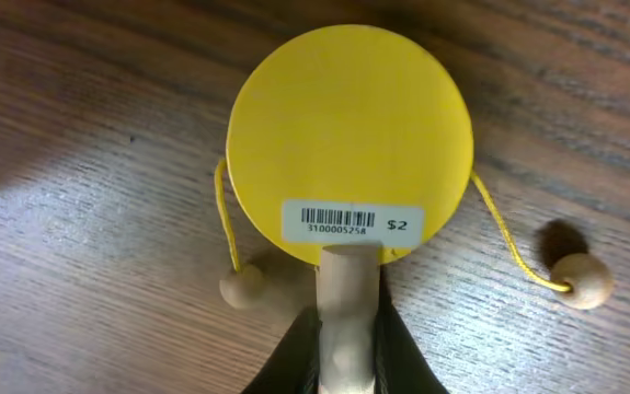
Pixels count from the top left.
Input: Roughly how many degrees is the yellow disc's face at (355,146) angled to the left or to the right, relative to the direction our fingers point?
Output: left by 4°
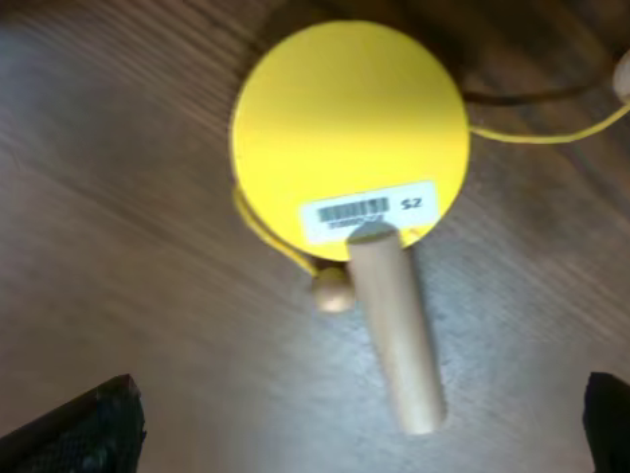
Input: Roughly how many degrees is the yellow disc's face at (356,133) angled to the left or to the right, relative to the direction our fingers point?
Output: 0°
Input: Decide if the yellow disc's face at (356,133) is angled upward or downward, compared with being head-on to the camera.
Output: down
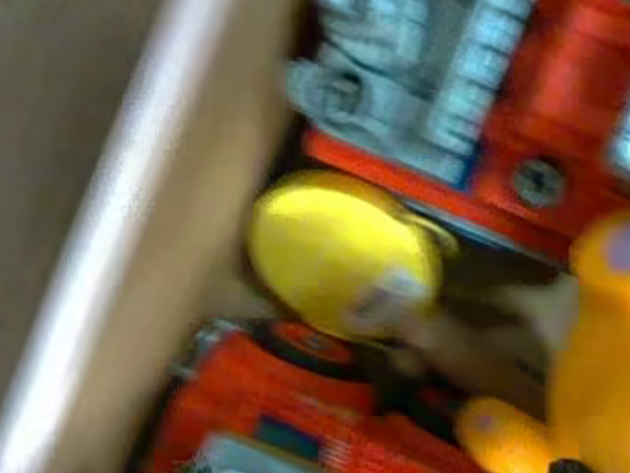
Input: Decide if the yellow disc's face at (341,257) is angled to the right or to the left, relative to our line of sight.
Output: left
